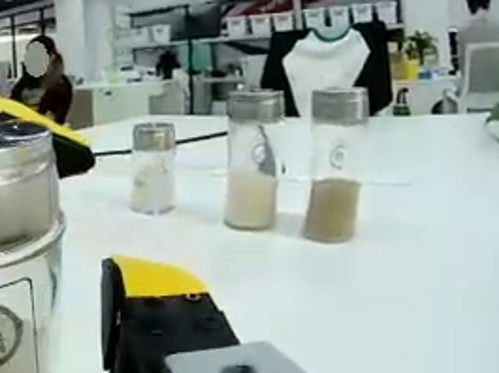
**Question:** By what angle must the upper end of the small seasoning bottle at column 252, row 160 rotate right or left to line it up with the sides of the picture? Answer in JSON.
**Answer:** {"turn": "left", "degrees": 1}

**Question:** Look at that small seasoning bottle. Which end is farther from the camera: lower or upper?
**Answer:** Lower.

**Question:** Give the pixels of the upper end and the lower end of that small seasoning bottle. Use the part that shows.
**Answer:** column 251, row 90 and column 248, row 229

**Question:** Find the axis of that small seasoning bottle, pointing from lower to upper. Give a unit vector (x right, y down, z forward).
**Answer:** (0.02, -0.96, -0.28)

